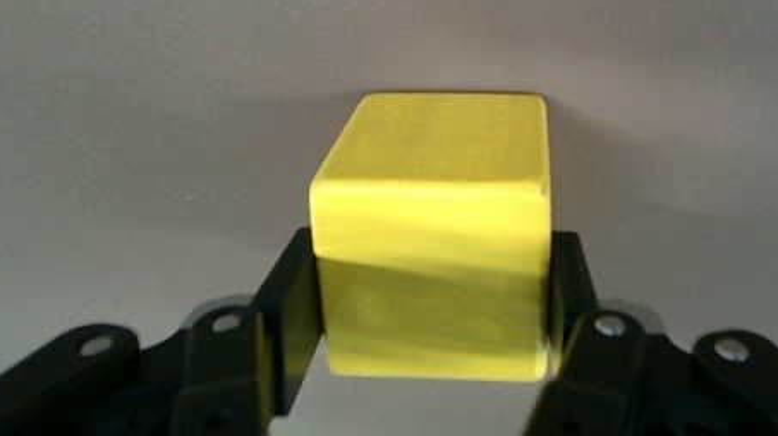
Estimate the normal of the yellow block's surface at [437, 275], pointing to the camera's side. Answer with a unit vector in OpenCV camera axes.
[-0.20, 0.50, -0.84]
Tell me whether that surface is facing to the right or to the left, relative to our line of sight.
Left
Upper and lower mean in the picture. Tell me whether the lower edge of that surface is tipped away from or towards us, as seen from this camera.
Away
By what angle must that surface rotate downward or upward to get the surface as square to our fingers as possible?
Turn it up by 8°
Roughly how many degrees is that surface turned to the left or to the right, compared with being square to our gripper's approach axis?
Left by 5°
